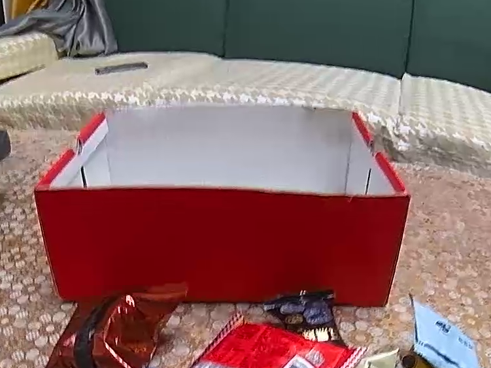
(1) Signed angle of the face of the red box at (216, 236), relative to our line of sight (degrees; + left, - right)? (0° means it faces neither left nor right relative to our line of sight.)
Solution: 5
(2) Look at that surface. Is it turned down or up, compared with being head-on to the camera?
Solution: Down.
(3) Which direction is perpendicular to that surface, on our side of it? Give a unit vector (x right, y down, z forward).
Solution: [-0.02, 0.48, -0.88]
